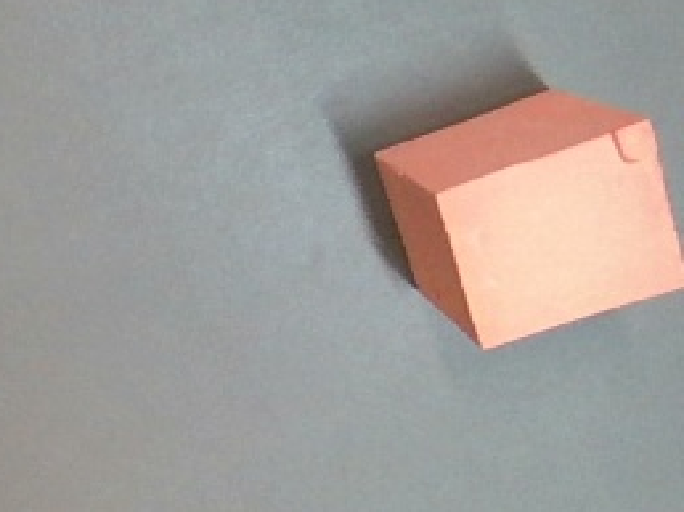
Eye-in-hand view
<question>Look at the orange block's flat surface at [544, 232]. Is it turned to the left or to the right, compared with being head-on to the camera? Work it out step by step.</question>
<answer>Normal (right, down, forward): (0.27, 0.30, -0.92)
Result: to the right</answer>
